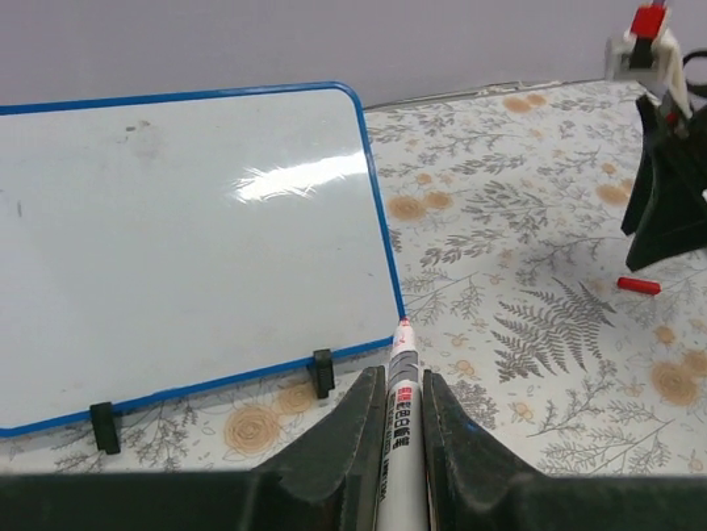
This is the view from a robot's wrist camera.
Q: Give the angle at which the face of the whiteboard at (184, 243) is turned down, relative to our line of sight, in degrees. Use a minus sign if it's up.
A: -8
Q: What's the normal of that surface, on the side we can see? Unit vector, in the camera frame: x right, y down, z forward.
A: x=0.21, y=-0.11, z=-0.97
